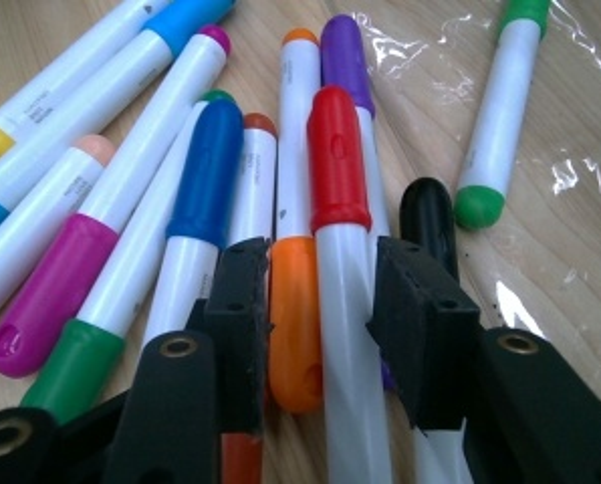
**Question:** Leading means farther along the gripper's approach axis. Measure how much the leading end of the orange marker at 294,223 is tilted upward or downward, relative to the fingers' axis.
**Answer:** Upward by 47°

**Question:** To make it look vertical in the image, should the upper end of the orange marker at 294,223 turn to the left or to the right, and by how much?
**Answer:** 0°

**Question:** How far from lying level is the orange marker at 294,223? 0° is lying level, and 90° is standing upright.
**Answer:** 3°

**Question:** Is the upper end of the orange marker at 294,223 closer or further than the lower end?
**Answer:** Further

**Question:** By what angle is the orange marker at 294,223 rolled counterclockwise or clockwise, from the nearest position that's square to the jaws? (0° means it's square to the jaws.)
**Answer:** Clockwise by 1°

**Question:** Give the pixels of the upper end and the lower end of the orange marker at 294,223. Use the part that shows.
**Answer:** 295,29 and 293,412

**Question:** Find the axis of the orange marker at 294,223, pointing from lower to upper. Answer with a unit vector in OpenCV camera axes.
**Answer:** x=0.00, y=-0.90, z=0.43

